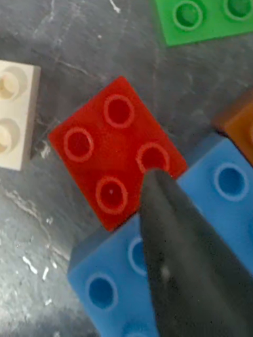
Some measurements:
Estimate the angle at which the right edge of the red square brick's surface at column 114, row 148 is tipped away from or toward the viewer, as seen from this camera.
4° toward the viewer
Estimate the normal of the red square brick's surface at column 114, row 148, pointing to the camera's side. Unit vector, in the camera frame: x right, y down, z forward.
[-0.04, 0.13, -0.99]
